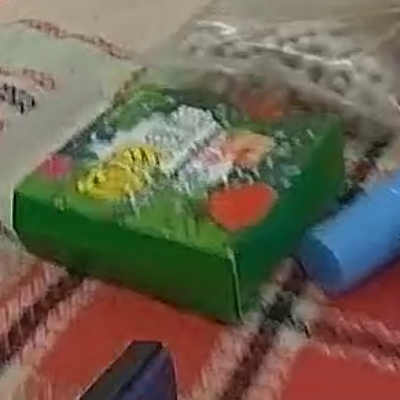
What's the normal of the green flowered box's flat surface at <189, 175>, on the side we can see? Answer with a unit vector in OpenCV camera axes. (-0.07, -0.80, -0.60)
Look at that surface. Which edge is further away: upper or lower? the upper edge
